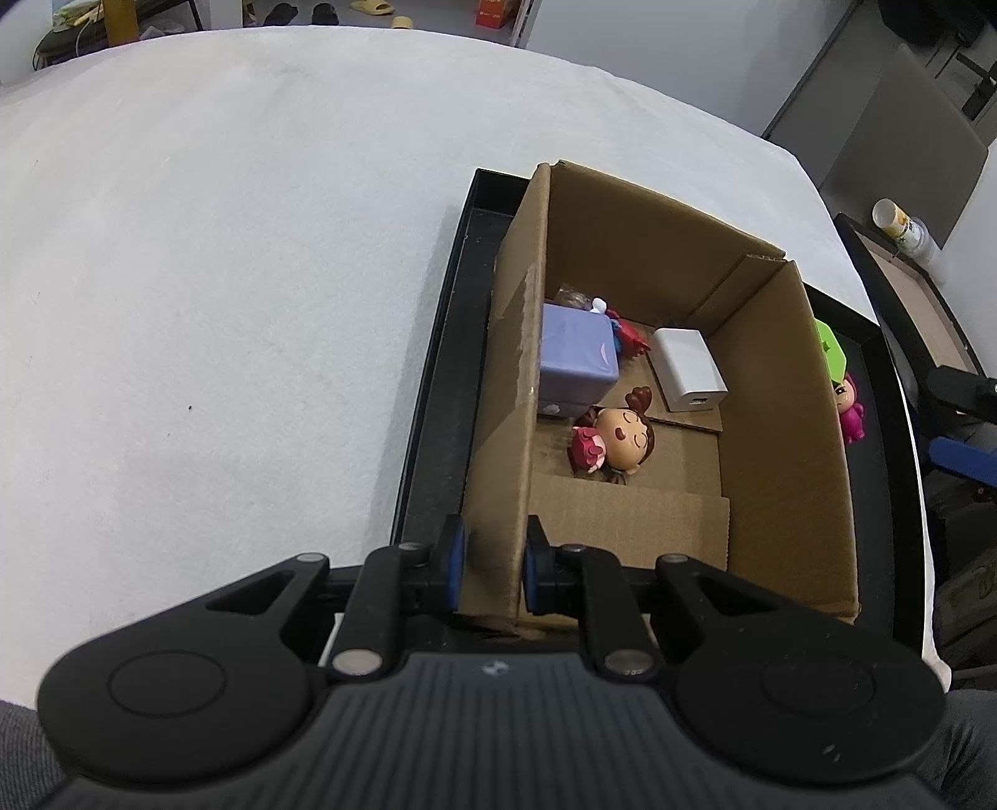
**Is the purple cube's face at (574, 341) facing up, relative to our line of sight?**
yes

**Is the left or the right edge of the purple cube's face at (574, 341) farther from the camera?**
right

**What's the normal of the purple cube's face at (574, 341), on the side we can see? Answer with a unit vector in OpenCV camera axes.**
x=0.25, y=-0.39, z=-0.88

